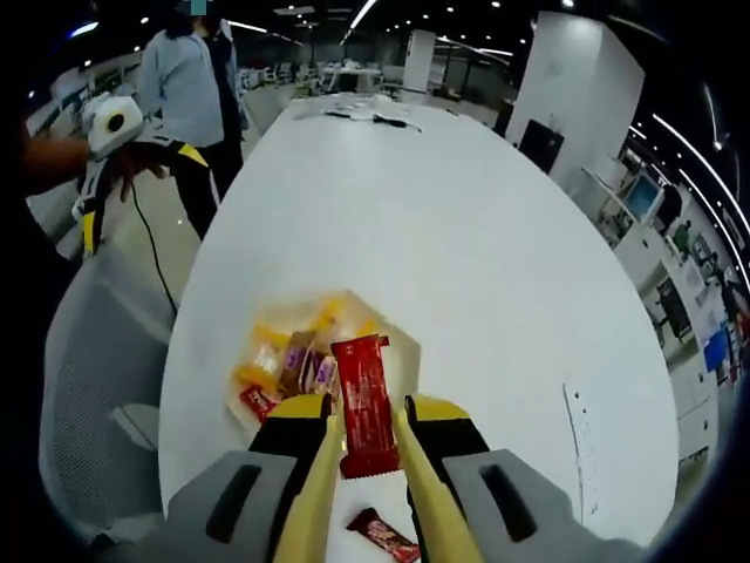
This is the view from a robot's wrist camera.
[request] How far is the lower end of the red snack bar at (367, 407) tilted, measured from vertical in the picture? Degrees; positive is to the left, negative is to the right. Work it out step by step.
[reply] Ends: lower (376, 475); upper (360, 337)
Result: -7
